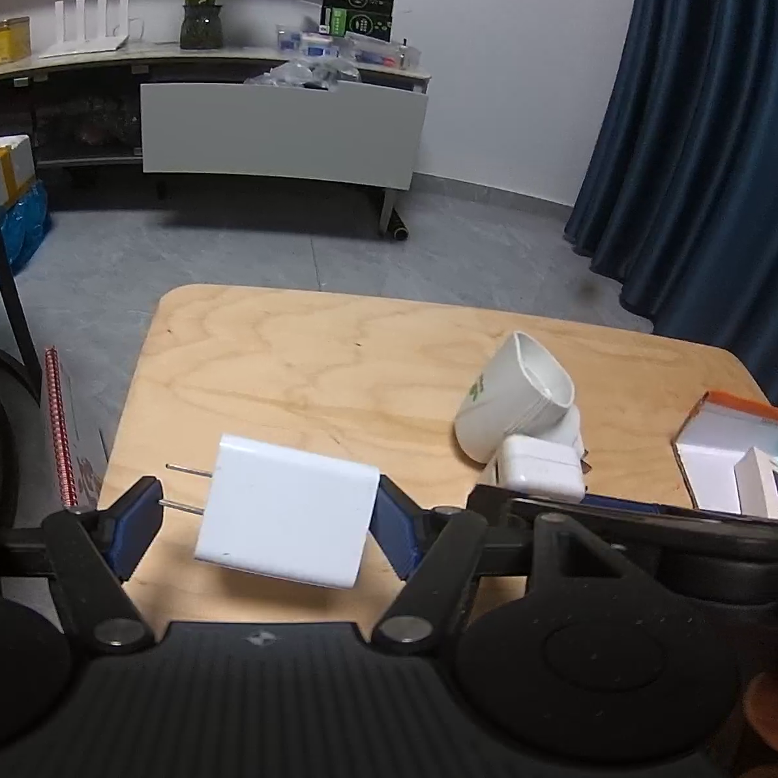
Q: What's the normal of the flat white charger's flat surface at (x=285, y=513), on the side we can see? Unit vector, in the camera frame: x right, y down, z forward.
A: [0.25, -0.21, -0.95]
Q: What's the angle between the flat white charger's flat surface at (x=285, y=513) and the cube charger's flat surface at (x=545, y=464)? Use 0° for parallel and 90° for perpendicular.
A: 28 degrees
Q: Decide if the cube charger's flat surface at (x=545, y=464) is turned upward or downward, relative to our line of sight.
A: upward
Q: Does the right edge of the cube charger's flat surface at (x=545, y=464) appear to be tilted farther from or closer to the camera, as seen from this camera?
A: farther from the camera
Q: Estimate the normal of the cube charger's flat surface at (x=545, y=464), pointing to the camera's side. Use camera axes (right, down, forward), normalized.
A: [0.17, -0.64, -0.75]
